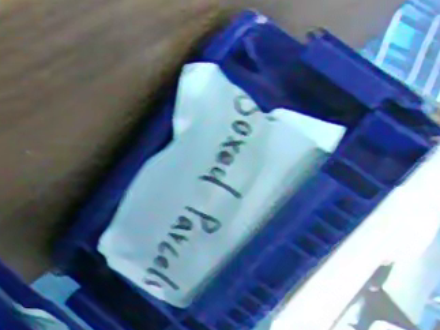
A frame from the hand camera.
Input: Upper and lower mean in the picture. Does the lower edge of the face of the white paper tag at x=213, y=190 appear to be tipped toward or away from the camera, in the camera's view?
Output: Away from the camera.
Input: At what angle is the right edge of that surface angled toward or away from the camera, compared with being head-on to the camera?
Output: 7° toward the camera.
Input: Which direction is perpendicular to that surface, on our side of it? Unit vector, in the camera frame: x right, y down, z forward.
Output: [-0.12, 0.14, -0.98]
